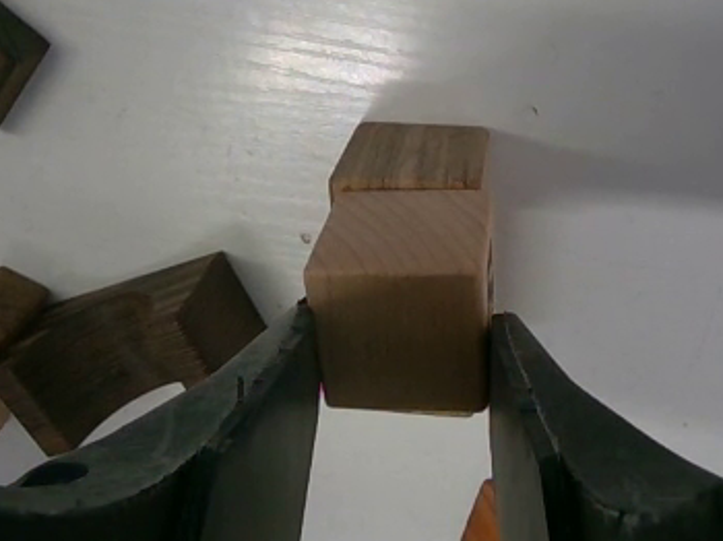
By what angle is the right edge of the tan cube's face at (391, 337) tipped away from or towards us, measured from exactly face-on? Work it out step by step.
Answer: Normal (right, down, forward): [-0.20, 0.53, -0.82]
Result: 12° towards
